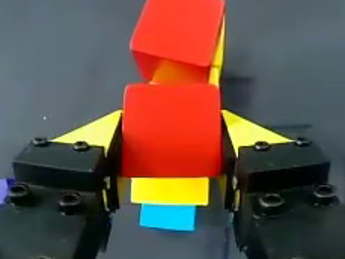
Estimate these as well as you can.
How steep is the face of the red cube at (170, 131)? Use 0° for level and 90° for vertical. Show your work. Normal (right, down, forward): (-0.02, -0.09, -1.00)
Up: (-0.09, -0.22, -0.97)
Result: 9°
